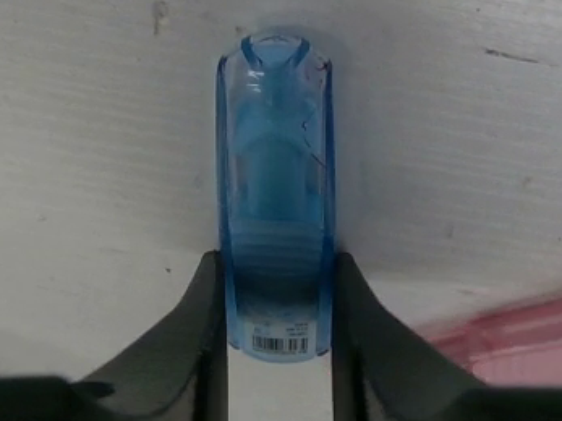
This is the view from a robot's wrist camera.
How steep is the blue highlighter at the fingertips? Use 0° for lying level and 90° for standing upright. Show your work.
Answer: Ends: lower (279,362); upper (273,32)
Axis, upper to lower (right, down, forward): (0.01, 0.86, 0.50)
Up: (-0.10, 0.67, -0.74)
Result: 12 degrees
